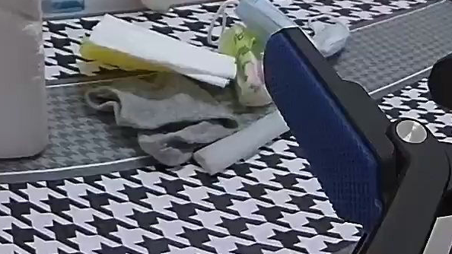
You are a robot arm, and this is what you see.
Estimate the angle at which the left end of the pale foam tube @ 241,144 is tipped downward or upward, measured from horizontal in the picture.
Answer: 31° down.
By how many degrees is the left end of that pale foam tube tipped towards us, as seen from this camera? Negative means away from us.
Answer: 37
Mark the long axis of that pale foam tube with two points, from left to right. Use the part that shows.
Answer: 197,168 and 283,117
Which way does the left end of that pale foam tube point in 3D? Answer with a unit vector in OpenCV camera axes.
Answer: (-0.71, 0.38, -0.59)
